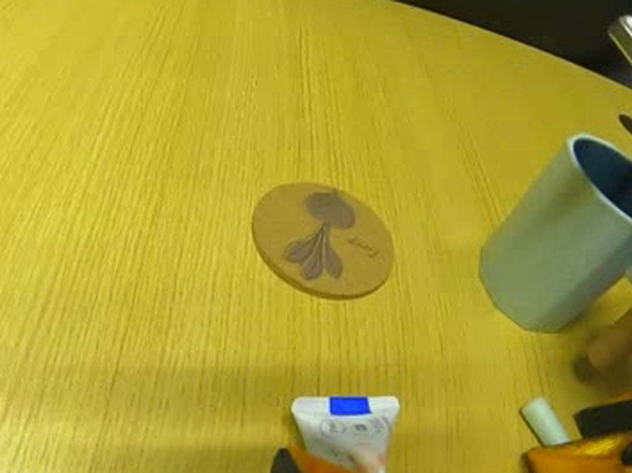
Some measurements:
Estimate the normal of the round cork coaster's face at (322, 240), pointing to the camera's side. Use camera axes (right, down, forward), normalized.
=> (0.33, -0.64, -0.70)
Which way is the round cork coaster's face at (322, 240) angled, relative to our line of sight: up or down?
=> up
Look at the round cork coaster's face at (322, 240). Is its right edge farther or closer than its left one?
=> farther
